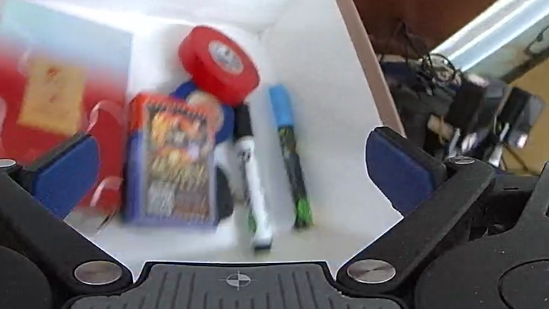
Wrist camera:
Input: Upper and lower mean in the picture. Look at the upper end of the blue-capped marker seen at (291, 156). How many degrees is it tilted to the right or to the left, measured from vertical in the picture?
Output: 12 degrees left.
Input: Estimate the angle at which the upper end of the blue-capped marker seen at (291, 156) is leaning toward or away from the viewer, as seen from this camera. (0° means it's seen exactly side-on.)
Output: 11 degrees away.
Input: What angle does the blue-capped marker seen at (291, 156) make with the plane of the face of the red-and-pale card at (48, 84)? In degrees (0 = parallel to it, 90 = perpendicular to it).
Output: 5 degrees.
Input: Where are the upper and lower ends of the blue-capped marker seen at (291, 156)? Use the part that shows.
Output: (276, 85) and (306, 228)
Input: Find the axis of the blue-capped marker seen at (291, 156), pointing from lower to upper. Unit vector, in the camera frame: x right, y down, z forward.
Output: x=-0.20, y=-0.96, z=0.20
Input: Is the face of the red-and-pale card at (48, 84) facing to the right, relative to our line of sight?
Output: Yep.
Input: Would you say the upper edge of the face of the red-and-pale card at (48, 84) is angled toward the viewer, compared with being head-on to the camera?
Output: Nope.
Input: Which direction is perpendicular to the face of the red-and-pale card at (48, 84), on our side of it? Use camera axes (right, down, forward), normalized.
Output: x=0.59, y=-0.36, z=-0.72
